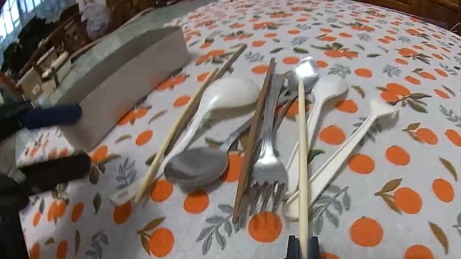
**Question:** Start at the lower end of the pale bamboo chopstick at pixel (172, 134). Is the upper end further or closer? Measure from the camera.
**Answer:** Further

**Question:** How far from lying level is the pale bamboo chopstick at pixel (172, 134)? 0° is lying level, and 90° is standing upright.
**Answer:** 0 degrees

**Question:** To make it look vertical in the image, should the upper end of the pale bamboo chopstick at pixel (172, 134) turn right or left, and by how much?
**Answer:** Turn it left by 31 degrees

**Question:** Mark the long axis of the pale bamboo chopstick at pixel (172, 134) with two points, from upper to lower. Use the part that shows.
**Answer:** (217, 68) and (135, 204)

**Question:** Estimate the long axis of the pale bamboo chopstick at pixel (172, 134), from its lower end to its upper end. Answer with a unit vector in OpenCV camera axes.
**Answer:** x=0.31, y=-0.68, z=0.66

